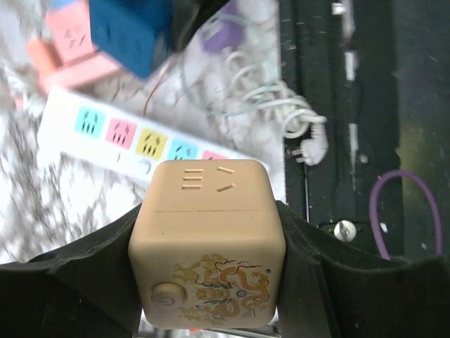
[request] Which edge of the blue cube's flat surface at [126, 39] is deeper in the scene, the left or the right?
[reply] Left.
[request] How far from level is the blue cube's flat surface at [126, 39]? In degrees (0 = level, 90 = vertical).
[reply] 54°.
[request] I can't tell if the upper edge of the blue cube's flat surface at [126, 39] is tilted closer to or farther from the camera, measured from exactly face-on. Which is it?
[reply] Closer.
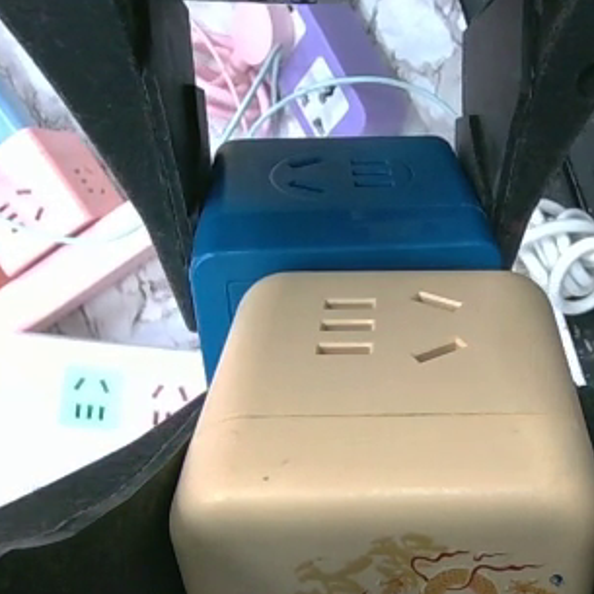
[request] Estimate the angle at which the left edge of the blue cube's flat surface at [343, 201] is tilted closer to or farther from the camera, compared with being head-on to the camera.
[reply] 4° farther.
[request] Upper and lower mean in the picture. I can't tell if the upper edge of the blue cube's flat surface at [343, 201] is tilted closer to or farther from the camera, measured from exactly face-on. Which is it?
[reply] Farther.
